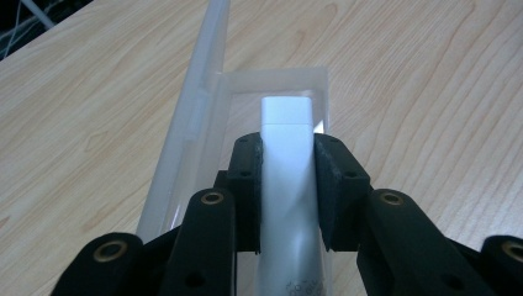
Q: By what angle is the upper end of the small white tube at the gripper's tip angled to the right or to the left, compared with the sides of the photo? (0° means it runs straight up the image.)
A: 3 deg to the left.
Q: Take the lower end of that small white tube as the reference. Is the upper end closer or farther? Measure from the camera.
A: Farther.
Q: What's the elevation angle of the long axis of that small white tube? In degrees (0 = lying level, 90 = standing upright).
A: 9 deg.
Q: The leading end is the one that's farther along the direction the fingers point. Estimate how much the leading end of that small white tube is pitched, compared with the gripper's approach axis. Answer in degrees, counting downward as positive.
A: -52
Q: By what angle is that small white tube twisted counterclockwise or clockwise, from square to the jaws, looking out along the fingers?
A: 1 deg counterclockwise.
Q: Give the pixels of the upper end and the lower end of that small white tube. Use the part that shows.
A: (284, 96) and (293, 295)
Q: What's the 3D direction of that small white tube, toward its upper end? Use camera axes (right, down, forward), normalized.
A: [-0.01, -0.94, 0.34]
